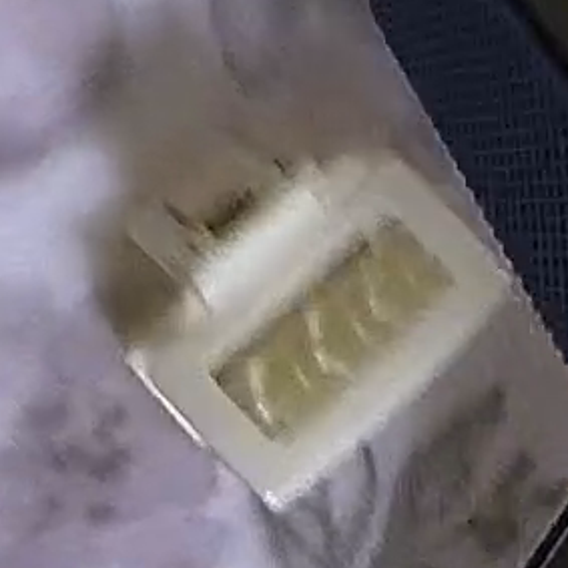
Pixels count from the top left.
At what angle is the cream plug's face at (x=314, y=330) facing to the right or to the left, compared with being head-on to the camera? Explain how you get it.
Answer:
Normal (right, down, forward): (0.27, -0.01, -0.96)
Result: 17° right.
